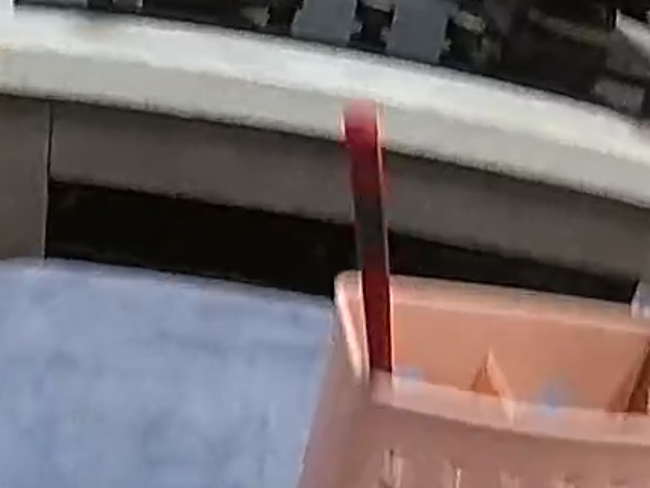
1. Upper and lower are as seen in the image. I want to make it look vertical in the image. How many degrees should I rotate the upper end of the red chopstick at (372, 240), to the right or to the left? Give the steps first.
Ends: upper (358, 106); lower (381, 375)
Result: Turn it 5 degrees to the right
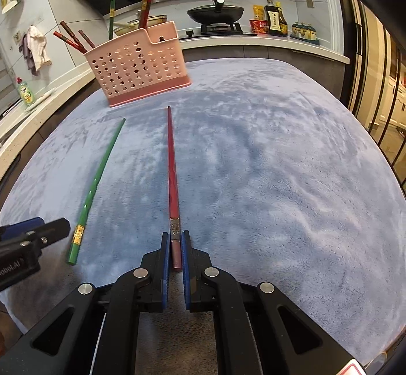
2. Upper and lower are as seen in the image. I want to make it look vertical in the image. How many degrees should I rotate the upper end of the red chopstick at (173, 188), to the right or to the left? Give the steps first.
Ends: upper (169, 106); lower (177, 271)
Result: Turn it 3 degrees to the right
